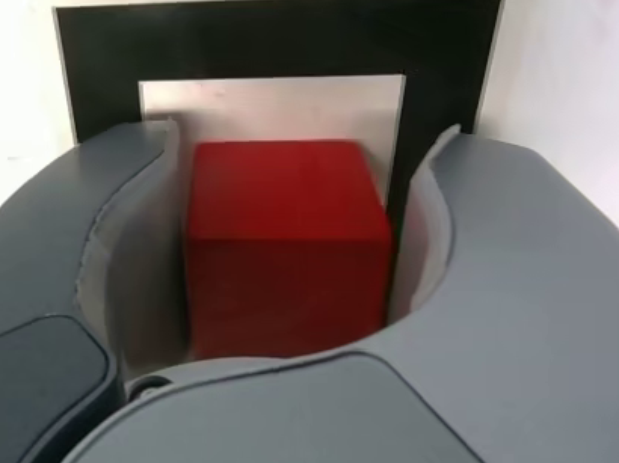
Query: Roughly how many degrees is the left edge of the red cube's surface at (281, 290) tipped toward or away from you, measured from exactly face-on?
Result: 3° toward
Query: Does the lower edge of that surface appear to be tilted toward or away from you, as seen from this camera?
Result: Away
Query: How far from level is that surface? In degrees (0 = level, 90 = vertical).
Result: 4°
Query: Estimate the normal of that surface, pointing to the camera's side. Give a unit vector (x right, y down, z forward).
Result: (0.09, 0.53, -0.84)
